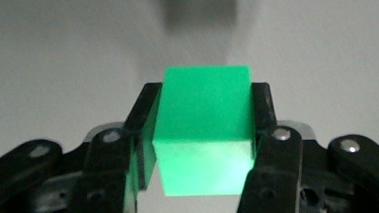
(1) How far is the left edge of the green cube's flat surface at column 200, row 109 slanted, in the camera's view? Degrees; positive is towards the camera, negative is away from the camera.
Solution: -2
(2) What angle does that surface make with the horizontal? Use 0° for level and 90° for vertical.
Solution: 88°
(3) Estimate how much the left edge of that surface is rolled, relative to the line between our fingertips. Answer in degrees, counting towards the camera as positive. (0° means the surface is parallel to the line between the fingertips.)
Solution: 3
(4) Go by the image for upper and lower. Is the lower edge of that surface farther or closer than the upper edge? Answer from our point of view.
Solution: closer
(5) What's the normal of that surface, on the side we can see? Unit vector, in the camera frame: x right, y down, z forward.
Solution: (-0.04, -0.63, -0.78)
